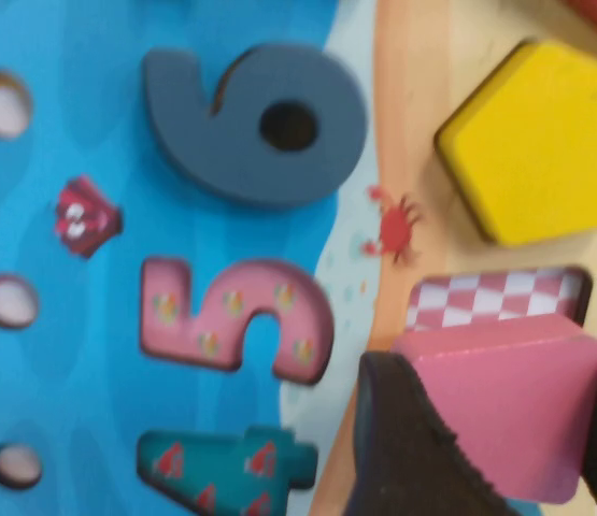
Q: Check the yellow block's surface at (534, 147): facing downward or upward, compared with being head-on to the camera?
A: Down
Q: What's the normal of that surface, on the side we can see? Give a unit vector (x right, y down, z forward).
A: x=0.00, y=0.29, z=-0.96
